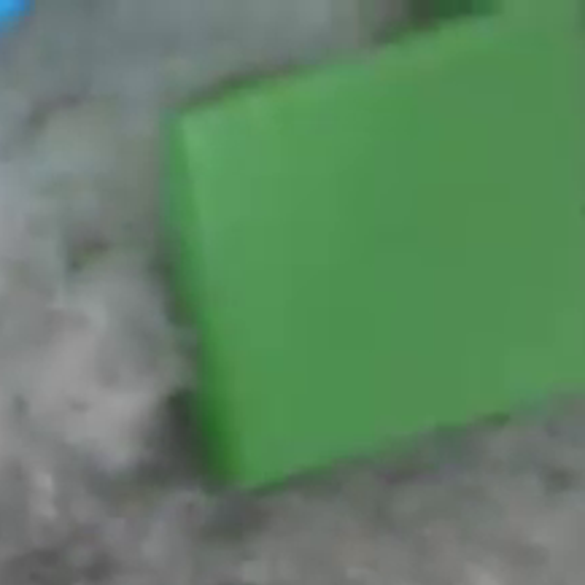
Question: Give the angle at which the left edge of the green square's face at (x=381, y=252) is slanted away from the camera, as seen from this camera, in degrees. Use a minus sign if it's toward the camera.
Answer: -26

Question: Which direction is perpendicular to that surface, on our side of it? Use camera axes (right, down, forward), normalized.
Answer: [0.39, 0.08, -0.92]

